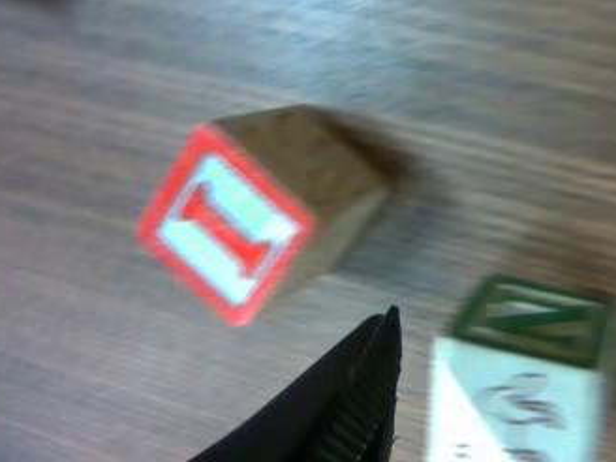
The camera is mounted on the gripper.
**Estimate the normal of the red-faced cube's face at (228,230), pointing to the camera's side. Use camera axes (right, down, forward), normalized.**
[-0.52, 0.30, -0.80]

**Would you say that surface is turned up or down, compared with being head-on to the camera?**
Down

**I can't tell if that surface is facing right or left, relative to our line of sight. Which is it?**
Left

